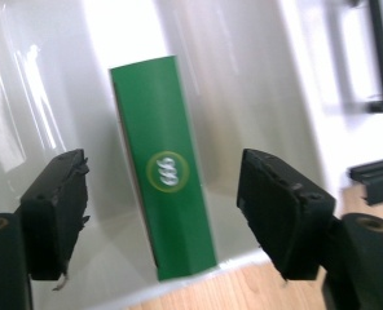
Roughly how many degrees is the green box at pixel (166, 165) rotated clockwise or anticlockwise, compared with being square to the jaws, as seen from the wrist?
14° anticlockwise
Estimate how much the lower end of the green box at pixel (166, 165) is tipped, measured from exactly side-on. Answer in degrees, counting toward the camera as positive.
-7
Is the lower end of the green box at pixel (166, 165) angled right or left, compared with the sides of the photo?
Right
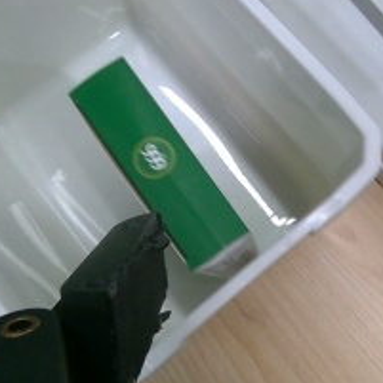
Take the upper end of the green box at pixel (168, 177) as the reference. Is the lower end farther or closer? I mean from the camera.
Closer
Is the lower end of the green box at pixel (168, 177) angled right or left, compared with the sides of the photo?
Right
